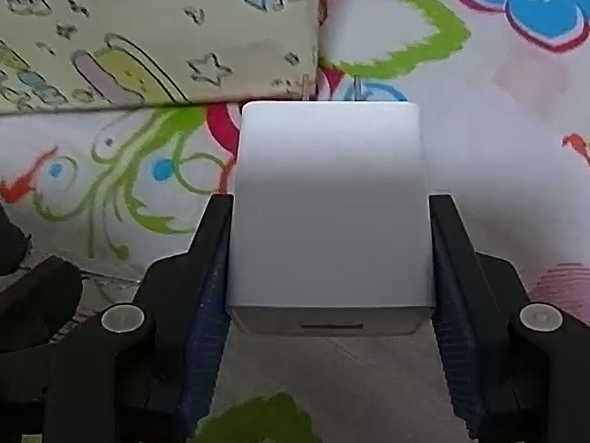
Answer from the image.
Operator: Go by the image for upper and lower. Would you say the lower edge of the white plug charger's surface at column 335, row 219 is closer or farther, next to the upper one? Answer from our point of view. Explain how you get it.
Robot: Normal (right, down, forward): (-0.08, -0.36, -0.93)
Result: closer
